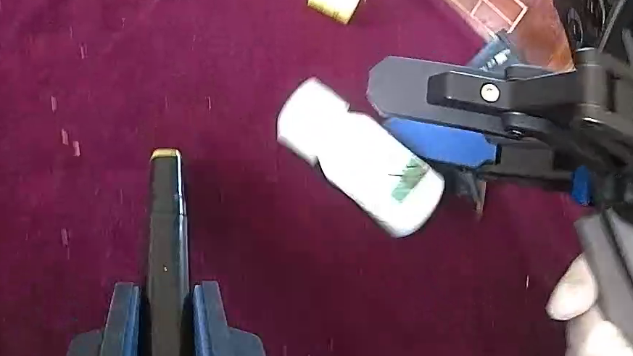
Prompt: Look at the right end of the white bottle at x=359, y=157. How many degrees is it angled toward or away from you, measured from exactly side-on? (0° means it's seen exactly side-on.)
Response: 0°

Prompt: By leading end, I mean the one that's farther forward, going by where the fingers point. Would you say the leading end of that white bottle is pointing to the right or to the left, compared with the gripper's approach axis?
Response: left

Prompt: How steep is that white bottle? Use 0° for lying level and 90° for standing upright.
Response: 2°

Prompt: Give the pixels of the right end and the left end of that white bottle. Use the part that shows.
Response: x=427, y=219 and x=288, y=99

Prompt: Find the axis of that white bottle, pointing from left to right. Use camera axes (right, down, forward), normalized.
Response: (0.77, 0.64, -0.05)

